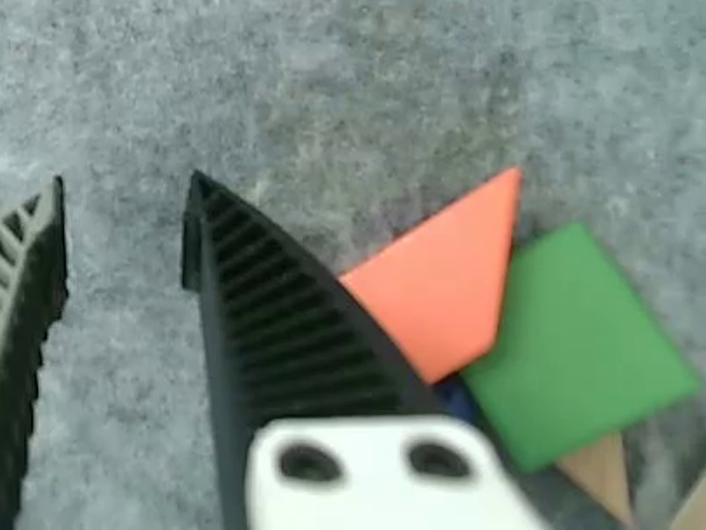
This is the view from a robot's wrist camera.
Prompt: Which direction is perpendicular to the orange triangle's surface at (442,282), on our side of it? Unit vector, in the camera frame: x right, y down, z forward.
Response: x=-0.18, y=-0.13, z=-0.98

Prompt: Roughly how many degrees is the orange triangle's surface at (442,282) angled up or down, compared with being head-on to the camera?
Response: 6 deg up

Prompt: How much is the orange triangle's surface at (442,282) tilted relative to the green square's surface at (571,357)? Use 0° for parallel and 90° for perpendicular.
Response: 6 deg

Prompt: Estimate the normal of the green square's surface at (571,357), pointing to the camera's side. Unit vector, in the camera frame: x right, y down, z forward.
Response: x=-0.08, y=-0.13, z=-0.99

